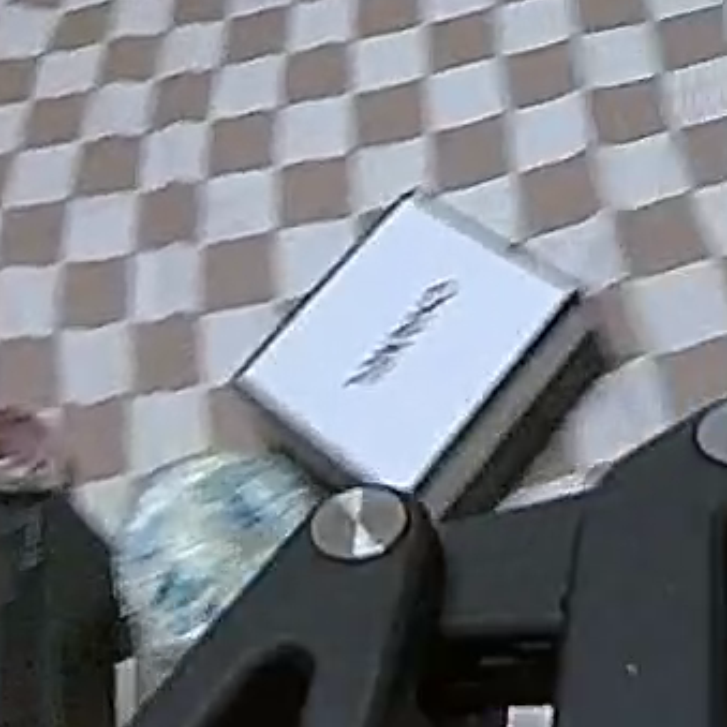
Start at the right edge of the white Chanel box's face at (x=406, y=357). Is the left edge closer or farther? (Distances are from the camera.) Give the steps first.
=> Normal (right, down, forward): (-0.31, -0.54, -0.78)
Result: Farther
